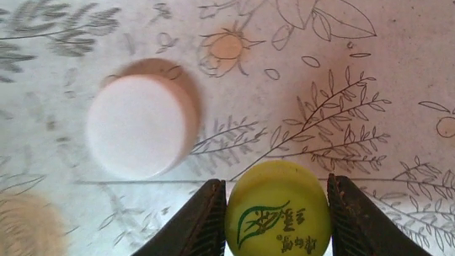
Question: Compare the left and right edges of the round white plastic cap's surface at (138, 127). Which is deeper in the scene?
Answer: left

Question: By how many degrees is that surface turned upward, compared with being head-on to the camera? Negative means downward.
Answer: -6

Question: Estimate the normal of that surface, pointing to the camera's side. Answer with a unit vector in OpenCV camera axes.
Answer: (-0.20, 0.11, -0.97)

